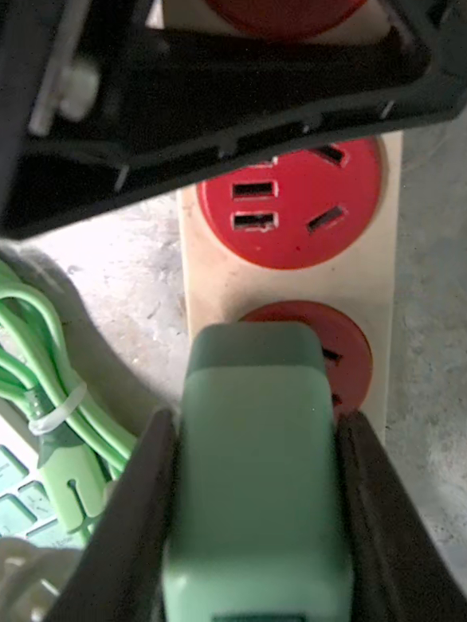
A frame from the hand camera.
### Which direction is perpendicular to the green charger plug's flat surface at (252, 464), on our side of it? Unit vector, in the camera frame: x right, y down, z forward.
[-0.04, -0.70, -0.71]

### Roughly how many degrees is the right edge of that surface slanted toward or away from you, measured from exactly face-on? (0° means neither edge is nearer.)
1 deg toward me

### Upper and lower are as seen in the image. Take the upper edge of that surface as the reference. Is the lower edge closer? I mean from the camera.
Yes

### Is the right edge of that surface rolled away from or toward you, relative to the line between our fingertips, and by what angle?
2 deg toward me

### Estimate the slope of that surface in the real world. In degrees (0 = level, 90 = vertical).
81 deg

